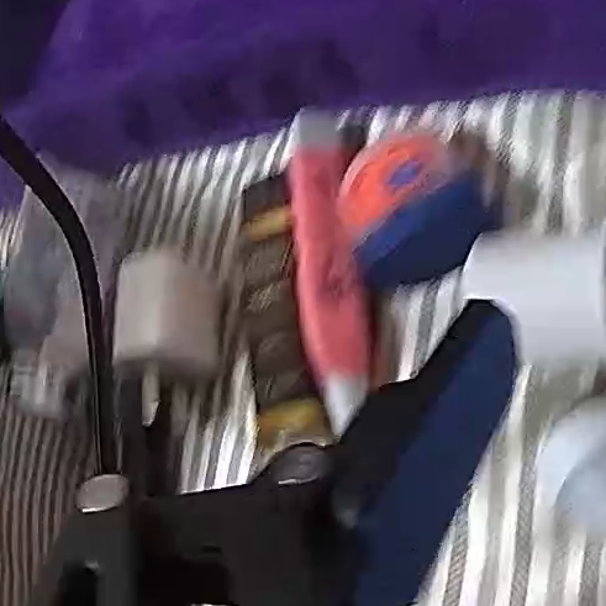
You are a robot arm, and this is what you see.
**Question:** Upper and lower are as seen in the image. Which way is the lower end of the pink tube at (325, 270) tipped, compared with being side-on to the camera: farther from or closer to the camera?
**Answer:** Closer.

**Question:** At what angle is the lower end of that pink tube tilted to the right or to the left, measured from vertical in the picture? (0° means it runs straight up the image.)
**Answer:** Right by 8°.

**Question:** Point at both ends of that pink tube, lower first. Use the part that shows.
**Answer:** (353, 425) and (309, 113)

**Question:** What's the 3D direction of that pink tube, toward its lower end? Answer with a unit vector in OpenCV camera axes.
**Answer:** [0.11, 0.92, -0.38]

